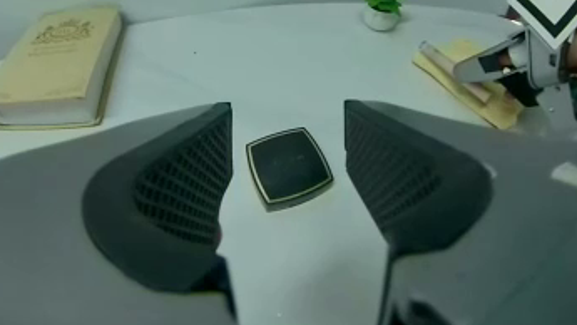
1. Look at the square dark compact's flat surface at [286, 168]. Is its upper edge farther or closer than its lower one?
Farther
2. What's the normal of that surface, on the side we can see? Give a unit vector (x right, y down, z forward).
(0.04, -0.45, -0.89)
